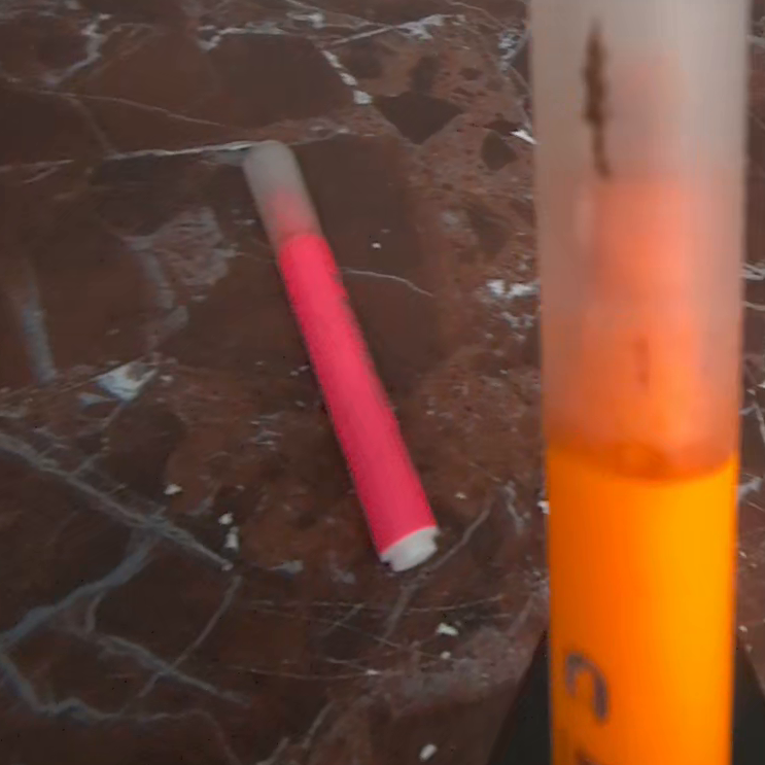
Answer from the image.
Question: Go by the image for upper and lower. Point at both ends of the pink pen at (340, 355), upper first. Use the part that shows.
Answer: (263, 142) and (416, 565)

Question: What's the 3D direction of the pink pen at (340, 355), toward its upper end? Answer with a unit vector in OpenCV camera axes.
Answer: (-0.35, -0.87, 0.35)

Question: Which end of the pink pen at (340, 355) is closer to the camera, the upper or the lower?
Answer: the lower end

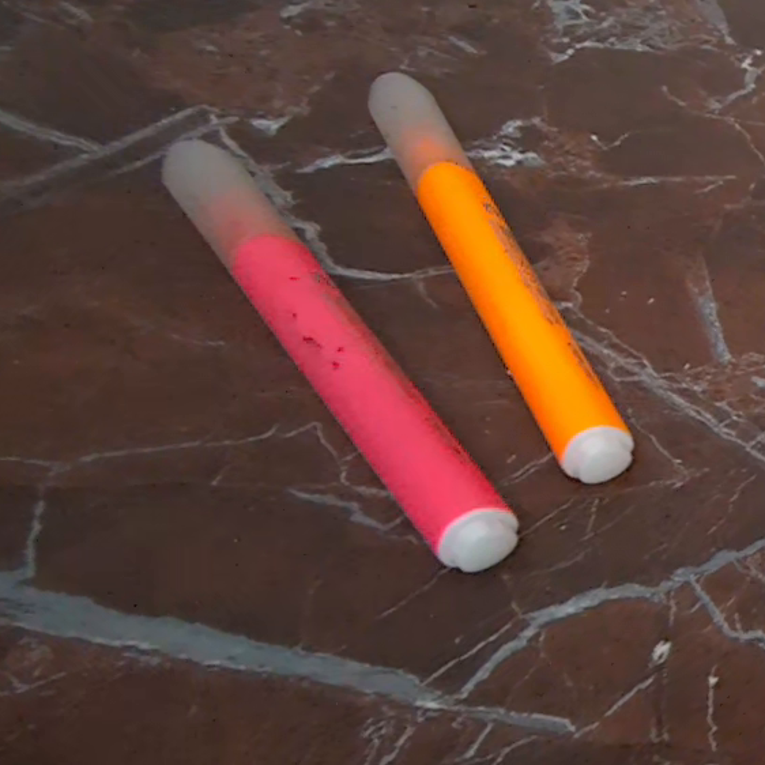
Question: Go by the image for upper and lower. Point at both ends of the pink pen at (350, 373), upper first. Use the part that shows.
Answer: (173, 145) and (496, 562)

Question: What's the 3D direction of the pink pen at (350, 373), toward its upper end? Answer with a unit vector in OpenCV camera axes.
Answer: (-0.40, -0.63, 0.67)

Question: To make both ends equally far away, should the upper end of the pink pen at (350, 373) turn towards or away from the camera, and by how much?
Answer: turn it towards the camera by 44 deg

